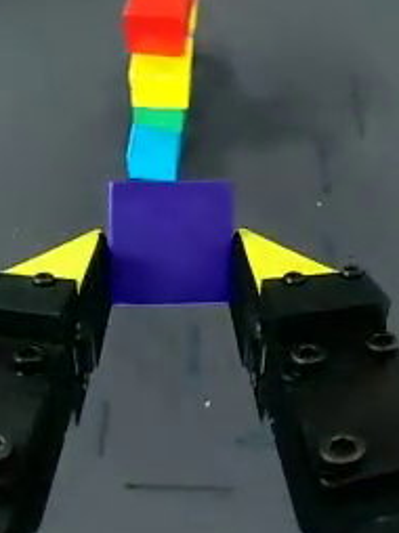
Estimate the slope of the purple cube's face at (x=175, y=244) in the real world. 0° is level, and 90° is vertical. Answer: 23°.
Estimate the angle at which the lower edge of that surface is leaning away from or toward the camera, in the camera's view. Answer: Away from the camera by 5°.
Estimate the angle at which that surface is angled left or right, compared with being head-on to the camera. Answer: Right by 4°.
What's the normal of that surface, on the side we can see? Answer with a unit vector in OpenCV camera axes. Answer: x=0.13, y=0.14, z=-0.98
